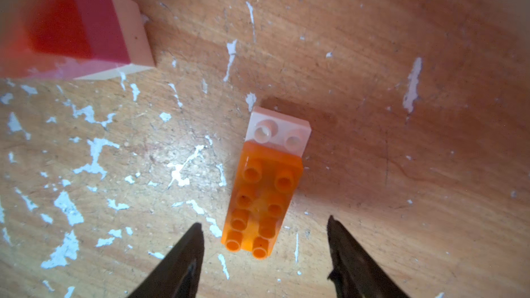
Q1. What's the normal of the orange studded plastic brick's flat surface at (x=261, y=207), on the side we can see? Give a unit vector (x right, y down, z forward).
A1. (-0.08, 0.36, -0.93)

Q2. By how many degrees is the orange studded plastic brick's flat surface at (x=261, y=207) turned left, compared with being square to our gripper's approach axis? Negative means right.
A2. 4

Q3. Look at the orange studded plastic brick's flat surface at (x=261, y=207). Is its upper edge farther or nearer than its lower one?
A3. nearer

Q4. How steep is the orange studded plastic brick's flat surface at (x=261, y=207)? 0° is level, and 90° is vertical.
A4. 4 degrees

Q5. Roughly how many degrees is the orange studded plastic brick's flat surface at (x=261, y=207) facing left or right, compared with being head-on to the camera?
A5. 7 degrees left

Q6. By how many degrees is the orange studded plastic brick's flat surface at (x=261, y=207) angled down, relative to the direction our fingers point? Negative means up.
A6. -12

